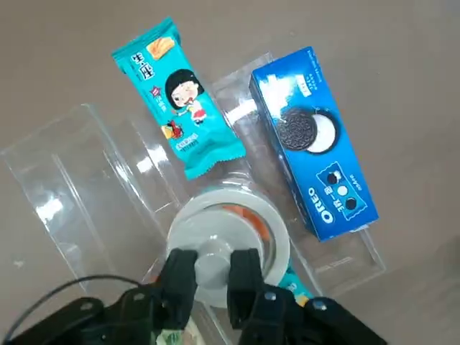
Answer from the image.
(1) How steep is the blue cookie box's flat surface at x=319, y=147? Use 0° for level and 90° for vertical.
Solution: 1°.
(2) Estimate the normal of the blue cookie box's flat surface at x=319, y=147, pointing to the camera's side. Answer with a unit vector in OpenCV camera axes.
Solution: [-0.04, 0.05, -1.00]
